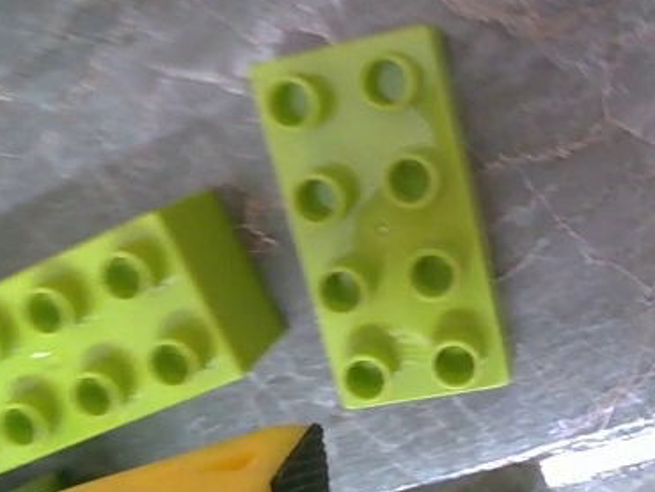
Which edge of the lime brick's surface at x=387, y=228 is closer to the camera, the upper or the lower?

Upper

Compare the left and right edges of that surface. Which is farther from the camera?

Left

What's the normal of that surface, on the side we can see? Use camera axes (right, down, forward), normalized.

(-0.31, 0.24, -0.92)

